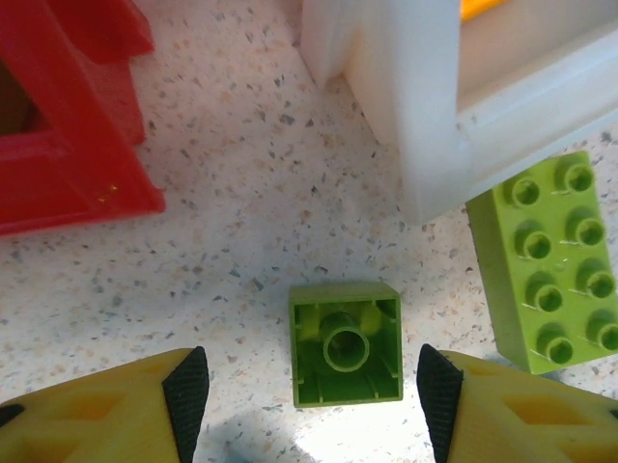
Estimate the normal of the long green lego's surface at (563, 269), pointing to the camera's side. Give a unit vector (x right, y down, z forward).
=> (0.00, 0.06, -1.00)
